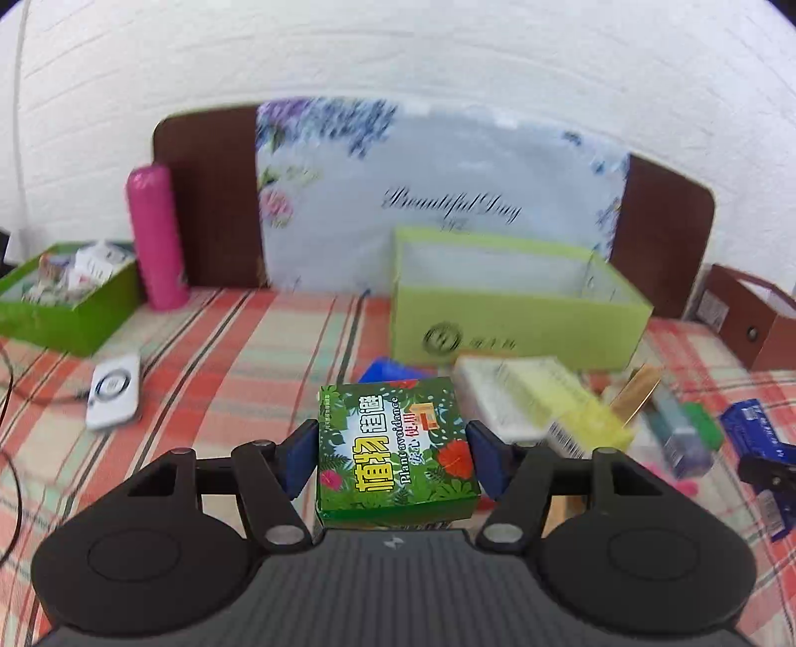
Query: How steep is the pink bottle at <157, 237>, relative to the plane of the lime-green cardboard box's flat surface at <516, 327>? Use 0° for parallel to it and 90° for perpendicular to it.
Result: 2 degrees
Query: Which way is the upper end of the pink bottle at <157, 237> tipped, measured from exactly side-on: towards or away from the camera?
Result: Towards
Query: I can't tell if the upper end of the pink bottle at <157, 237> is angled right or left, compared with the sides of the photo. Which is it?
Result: Left
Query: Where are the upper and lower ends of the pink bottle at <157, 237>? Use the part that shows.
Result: <149, 164> and <170, 310>
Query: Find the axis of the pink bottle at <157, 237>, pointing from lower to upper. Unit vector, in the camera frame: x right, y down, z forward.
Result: x=0.10, y=-0.84, z=-0.53
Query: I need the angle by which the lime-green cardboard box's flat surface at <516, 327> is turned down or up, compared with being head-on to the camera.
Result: 36 degrees down
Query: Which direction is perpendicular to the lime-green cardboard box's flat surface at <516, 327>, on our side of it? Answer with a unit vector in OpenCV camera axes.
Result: x=0.01, y=0.56, z=-0.83
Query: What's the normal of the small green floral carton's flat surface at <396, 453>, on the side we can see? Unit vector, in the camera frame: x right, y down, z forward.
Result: x=0.04, y=-0.76, z=-0.65
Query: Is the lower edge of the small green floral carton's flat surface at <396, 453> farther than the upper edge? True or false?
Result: False
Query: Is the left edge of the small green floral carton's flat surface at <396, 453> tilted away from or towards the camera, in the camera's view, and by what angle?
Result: 2 degrees towards
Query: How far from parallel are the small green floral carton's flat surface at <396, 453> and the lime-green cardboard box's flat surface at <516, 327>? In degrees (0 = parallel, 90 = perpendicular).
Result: 84 degrees
